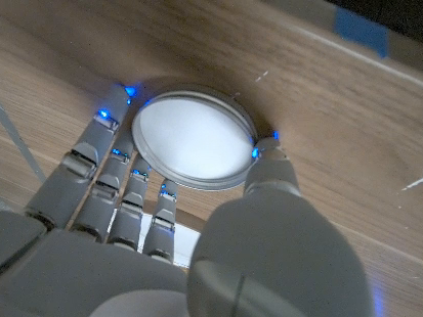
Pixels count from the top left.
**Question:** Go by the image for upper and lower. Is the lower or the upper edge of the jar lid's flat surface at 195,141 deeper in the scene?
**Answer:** the lower edge

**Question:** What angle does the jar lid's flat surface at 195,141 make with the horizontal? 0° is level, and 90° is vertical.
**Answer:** 6 deg

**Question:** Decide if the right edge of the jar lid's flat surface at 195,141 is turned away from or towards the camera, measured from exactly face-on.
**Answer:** towards the camera

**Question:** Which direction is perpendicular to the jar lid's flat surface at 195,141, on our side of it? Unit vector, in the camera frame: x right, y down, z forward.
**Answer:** x=-0.19, y=0.70, z=-0.68

